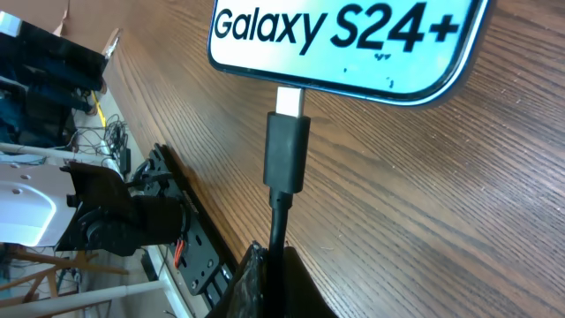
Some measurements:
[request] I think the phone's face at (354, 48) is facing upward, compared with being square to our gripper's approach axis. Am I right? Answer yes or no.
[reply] Yes
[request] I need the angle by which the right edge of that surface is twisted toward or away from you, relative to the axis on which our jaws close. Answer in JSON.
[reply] {"direction": "toward", "degrees": 36}
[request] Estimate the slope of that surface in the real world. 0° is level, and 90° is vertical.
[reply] 10 degrees
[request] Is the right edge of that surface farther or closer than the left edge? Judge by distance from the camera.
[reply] Closer
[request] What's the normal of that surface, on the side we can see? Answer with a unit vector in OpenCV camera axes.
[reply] (-0.59, 0.01, -0.81)
